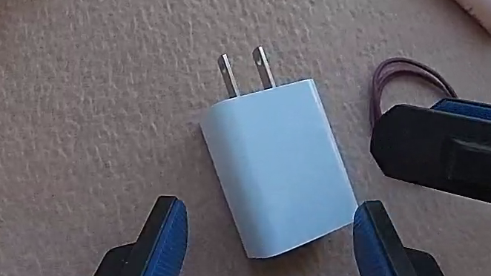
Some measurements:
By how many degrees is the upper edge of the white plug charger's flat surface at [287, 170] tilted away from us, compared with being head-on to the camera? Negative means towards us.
3

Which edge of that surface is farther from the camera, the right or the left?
the right edge

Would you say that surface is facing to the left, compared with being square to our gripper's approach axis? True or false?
false

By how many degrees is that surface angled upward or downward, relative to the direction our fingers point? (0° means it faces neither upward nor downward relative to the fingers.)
upward by 29 degrees

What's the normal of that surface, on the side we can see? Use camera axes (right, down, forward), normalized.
(0.30, -0.12, -0.95)

